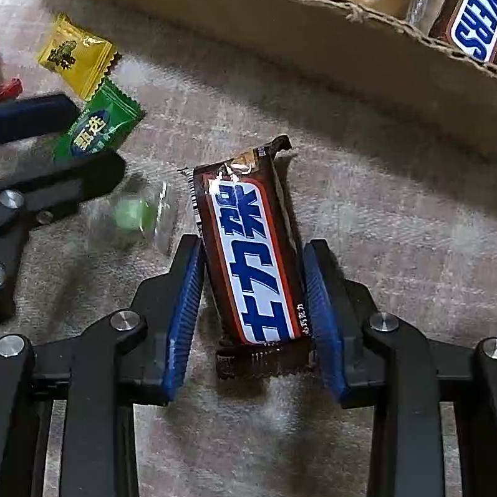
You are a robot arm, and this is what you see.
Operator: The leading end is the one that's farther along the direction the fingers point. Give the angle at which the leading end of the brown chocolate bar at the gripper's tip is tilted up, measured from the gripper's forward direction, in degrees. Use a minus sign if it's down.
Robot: 58
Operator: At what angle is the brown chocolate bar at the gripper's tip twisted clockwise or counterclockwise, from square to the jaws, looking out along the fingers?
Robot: Counterclockwise by 14 degrees
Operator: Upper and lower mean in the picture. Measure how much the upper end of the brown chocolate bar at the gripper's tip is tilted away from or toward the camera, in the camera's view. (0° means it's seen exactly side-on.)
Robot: 0 degrees
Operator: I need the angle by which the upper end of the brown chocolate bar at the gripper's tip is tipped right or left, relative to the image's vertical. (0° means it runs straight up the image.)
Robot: Left by 12 degrees
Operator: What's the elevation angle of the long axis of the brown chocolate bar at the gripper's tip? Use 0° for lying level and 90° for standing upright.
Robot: 0 degrees
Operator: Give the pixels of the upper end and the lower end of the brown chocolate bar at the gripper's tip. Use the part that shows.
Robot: [226, 144] and [275, 375]
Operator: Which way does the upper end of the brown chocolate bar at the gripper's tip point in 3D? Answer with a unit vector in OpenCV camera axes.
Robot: (-0.20, -0.98, 0.04)
